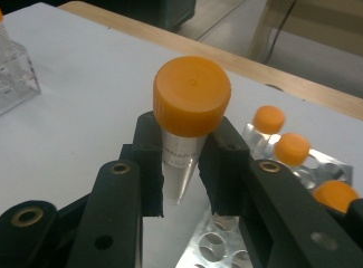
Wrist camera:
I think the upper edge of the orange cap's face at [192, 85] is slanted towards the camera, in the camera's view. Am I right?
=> No.
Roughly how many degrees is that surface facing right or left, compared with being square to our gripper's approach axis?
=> Right by 1 deg.
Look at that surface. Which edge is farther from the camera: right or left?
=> Right.
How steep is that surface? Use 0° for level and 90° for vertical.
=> 15 deg.
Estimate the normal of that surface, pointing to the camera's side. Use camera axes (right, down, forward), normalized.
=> [0.09, -0.45, -0.89]
